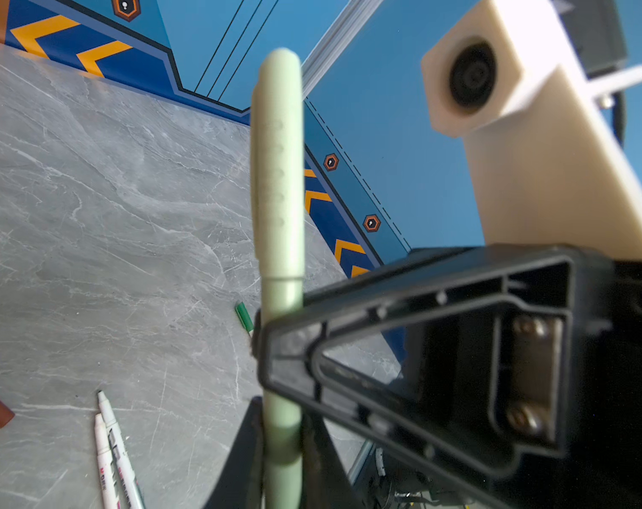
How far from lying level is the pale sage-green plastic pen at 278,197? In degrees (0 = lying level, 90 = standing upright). 31 deg.
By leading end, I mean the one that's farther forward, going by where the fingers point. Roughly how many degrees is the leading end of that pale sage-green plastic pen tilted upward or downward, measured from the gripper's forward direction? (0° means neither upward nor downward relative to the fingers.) 63 deg up.
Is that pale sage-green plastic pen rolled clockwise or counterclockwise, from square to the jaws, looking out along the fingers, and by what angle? 3 deg CCW.
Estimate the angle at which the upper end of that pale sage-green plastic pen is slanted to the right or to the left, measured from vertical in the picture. 2 deg left.
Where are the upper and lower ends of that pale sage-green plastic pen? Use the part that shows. 272,48 and 283,326
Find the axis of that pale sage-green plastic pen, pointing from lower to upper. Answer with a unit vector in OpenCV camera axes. x=-0.04, y=-1.00, z=-0.02
